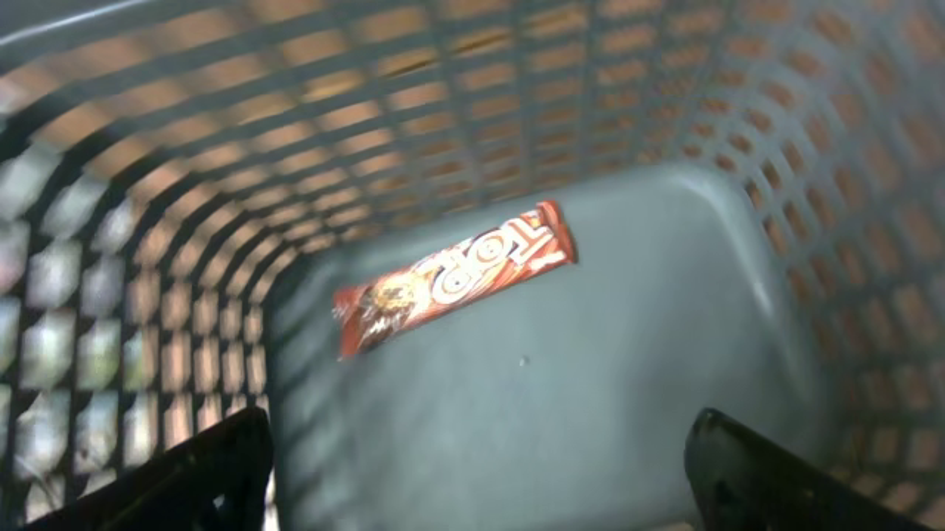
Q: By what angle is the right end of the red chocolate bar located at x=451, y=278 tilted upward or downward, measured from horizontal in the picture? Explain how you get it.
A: Ends: right x=567, y=228; left x=331, y=329
Result: Upward by 23 degrees
